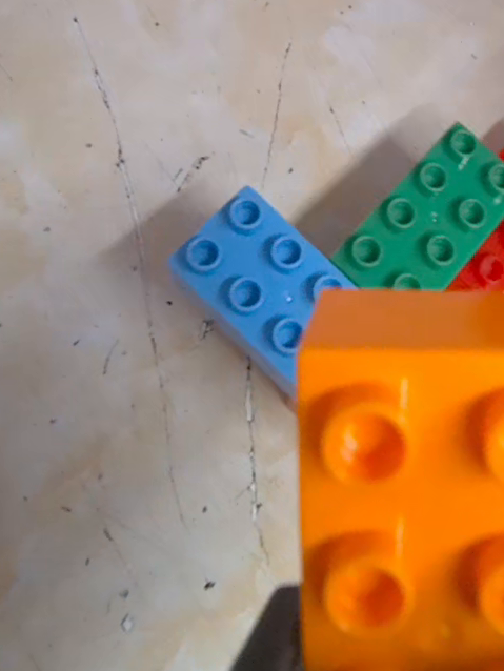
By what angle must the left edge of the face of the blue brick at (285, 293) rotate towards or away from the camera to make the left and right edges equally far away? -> turn it 3 deg towards the camera
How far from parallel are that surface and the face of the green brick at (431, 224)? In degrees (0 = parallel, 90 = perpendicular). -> 7 deg
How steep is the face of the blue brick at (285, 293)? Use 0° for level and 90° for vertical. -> 11 deg
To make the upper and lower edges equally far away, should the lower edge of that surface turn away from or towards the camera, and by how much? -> turn it 8 deg away from the camera
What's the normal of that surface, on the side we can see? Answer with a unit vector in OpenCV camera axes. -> (-0.10, -0.09, -0.99)
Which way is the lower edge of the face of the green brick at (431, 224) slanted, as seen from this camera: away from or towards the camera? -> towards
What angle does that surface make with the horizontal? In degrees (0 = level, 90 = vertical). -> 8 deg
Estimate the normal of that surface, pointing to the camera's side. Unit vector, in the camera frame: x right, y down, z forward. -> (-0.10, -0.20, -0.97)
